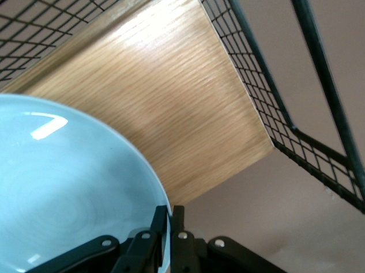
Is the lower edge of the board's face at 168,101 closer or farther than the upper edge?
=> Farther.
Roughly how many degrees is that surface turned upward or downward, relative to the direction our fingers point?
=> 14 degrees down.
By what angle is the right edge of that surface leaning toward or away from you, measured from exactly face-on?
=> 1 degree away.
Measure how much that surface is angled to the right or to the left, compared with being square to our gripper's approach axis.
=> 5 degrees right.
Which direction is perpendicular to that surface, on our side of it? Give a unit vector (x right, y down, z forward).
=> (0.08, 0.33, -0.94)
